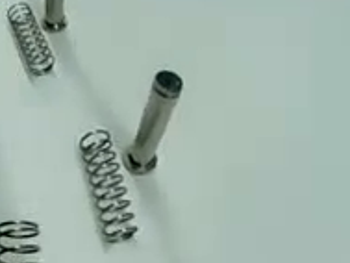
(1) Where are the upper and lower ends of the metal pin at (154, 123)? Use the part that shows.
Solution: (171, 72) and (134, 174)
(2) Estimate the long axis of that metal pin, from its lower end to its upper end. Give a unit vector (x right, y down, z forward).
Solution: (0.26, -0.56, -0.78)
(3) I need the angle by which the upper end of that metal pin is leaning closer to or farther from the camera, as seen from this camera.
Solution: 53° closer to the camera
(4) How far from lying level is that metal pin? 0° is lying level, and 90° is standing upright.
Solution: 90°
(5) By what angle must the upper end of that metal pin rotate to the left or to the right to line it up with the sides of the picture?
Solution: Turn it 20° to the left
